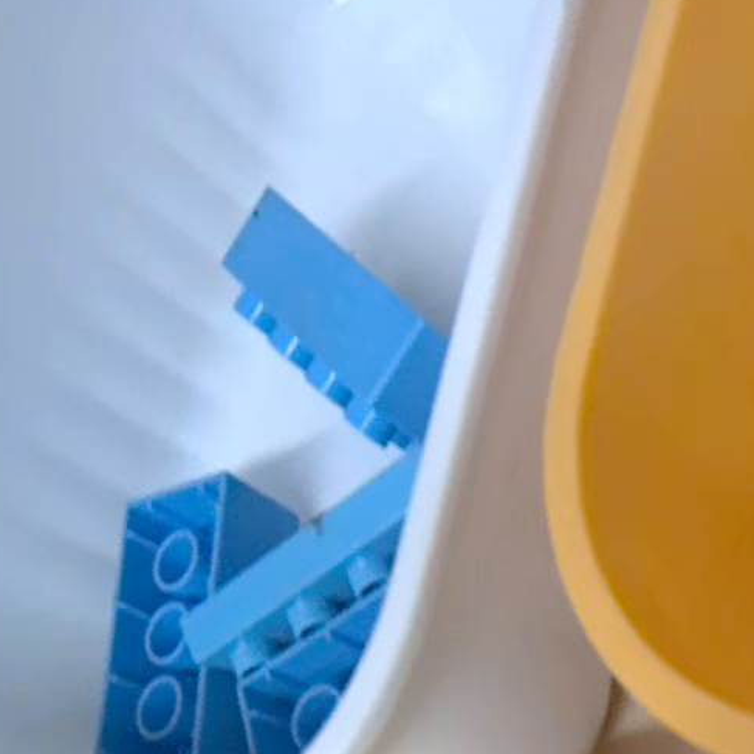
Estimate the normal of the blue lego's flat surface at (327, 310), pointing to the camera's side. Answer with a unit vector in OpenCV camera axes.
[-0.68, -0.46, -0.57]

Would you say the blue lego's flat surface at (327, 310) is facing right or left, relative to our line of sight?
left

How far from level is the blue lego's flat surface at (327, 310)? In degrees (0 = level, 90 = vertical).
1 degree

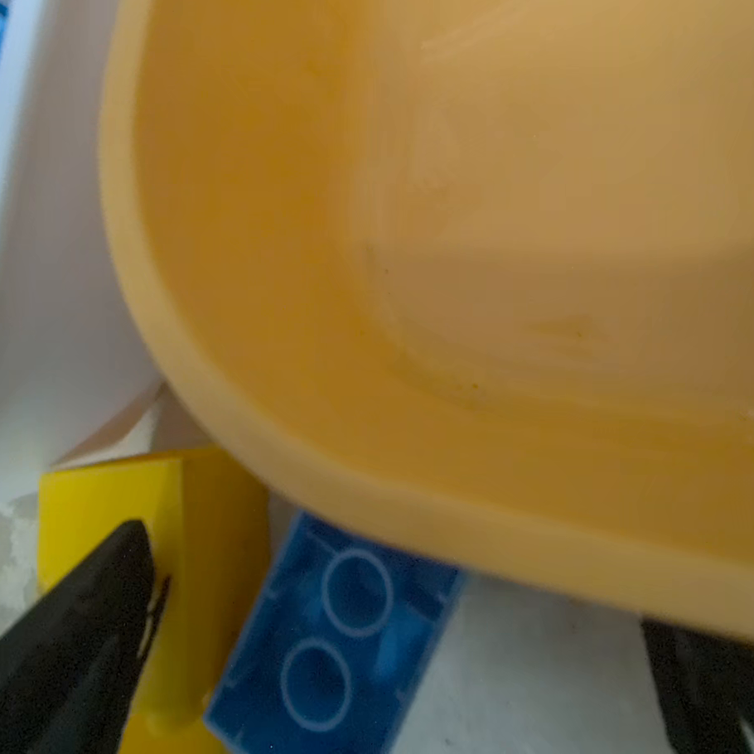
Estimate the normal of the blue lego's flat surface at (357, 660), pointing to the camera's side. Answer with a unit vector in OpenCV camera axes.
[-0.29, -0.02, -0.96]

